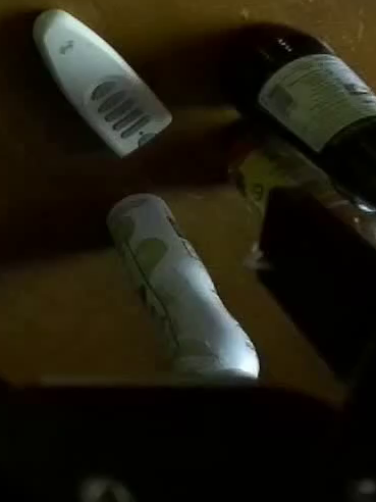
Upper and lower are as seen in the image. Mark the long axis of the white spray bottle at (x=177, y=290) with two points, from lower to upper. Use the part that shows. (x=232, y=392) and (x=127, y=197)
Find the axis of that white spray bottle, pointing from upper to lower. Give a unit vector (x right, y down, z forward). [0.35, 0.63, -0.70]
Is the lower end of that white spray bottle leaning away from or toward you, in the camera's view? toward
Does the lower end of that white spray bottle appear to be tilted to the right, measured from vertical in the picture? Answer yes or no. yes
